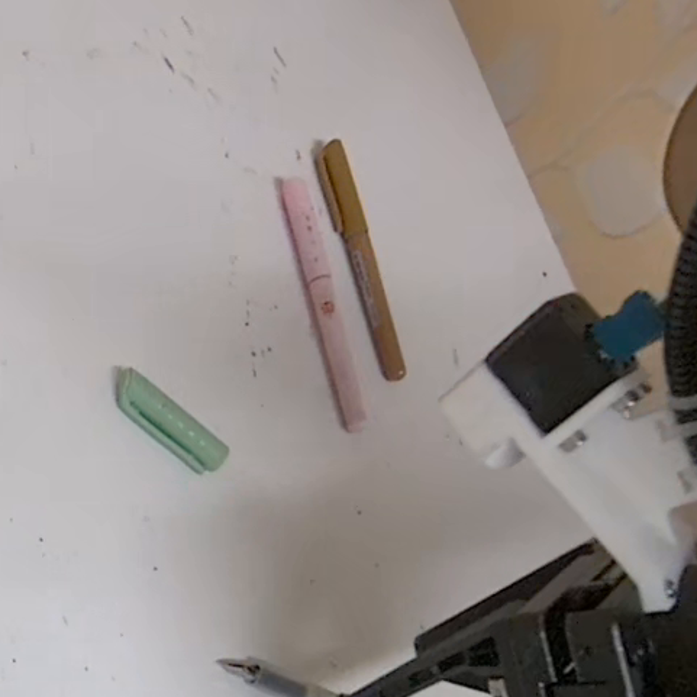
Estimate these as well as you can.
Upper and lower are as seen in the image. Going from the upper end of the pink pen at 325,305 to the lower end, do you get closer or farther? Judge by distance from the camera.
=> Closer.
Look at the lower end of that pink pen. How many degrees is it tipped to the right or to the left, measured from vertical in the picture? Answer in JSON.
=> {"direction": "right", "degrees": 14}
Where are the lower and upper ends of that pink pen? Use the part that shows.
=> 356,431 and 292,174
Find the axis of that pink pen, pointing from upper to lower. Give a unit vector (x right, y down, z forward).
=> [0.26, 0.87, -0.43]
